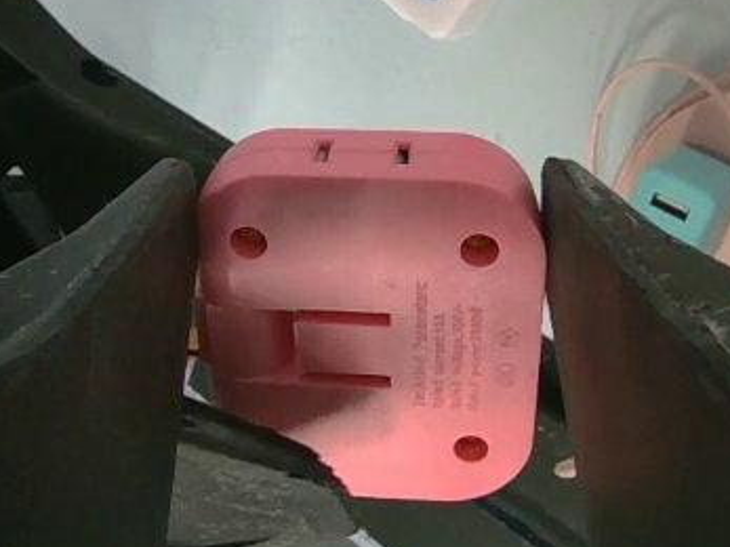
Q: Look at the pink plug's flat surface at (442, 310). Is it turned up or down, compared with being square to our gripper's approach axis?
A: Up.
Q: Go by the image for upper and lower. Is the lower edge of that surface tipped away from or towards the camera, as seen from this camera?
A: Away from the camera.
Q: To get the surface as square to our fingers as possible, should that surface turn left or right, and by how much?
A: Turn it right by 3°.
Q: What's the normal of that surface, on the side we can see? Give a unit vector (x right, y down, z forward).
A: [-0.06, 0.54, -0.84]
